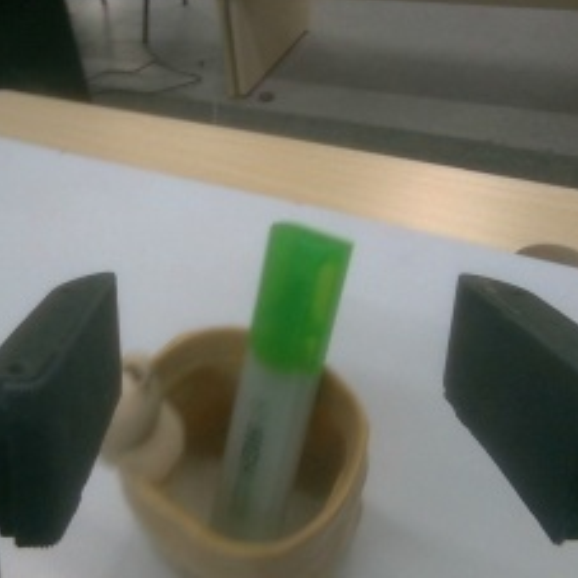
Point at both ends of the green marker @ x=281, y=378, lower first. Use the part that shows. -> x=240, y=539 and x=317, y=229
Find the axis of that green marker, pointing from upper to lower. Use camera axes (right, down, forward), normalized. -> x=-0.22, y=0.93, z=0.28
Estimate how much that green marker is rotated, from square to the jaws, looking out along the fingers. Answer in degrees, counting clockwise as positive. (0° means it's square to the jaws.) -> 11
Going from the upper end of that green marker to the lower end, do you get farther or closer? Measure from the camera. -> Farther.
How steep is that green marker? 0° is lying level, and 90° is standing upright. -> 56 degrees.
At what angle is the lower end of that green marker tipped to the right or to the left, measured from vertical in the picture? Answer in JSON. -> {"direction": "left", "degrees": 14}
